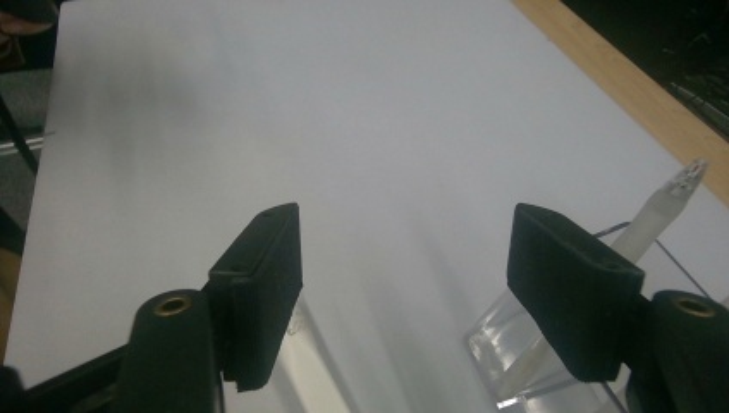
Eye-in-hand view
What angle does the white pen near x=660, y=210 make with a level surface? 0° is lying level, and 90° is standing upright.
56°
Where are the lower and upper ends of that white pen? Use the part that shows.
x=621, y=255 and x=705, y=160
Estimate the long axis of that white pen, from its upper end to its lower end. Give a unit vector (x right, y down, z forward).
[-0.39, 0.82, 0.42]
